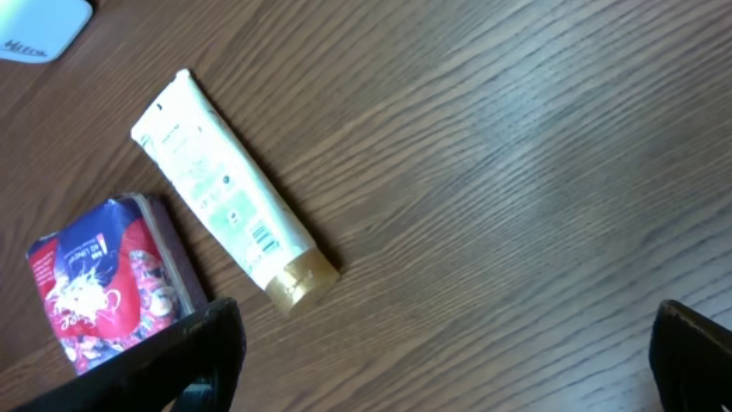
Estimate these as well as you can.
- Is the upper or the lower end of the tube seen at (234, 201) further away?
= the upper end
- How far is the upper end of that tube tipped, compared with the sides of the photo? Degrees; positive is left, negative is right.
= 39
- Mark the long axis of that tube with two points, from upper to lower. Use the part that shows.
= (145, 89) and (315, 301)
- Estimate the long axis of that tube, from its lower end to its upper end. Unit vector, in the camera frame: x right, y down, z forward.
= [-0.64, -0.70, 0.31]
